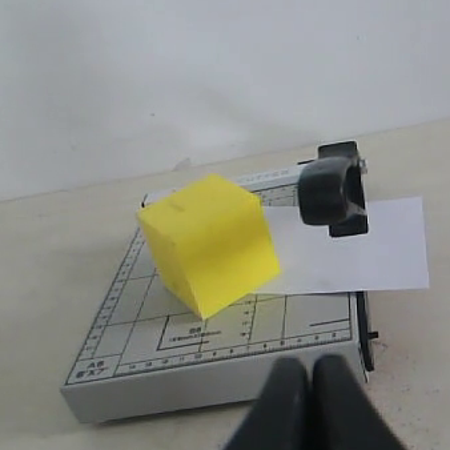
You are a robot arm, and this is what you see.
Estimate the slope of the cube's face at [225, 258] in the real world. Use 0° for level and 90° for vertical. 89 deg.
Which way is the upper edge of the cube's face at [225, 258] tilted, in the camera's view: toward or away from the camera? Toward the camera.
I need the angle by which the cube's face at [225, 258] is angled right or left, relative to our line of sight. Right by 30 deg.
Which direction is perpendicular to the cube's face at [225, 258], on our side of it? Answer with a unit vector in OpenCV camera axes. x=0.47, y=0.32, z=-0.82
